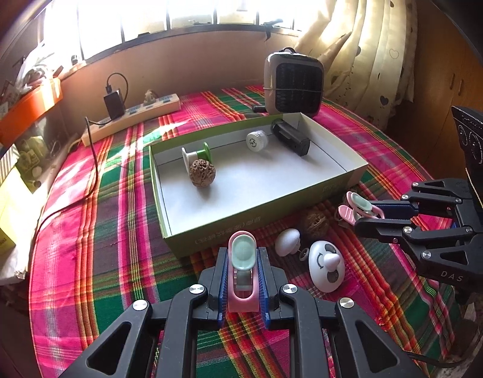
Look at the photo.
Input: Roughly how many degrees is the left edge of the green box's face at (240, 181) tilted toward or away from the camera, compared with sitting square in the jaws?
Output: 0°
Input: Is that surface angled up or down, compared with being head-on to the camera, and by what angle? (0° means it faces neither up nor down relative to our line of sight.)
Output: up by 46°
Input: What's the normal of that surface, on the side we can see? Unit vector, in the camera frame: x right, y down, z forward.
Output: [0.01, -0.69, -0.73]
